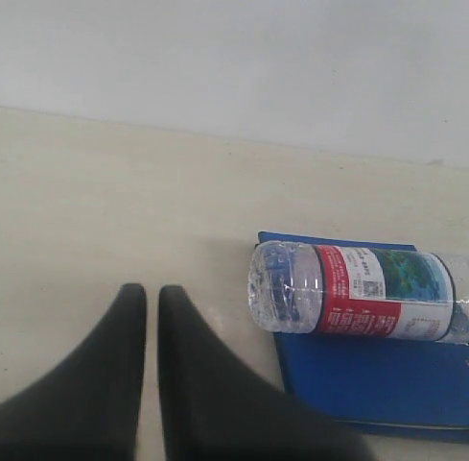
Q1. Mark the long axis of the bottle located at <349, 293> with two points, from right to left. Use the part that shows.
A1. <468, 303> and <248, 285>

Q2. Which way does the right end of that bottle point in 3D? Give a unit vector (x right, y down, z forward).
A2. [0.99, 0.07, 0.14]

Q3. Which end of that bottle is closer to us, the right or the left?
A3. left

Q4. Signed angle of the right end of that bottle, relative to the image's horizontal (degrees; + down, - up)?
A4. 5

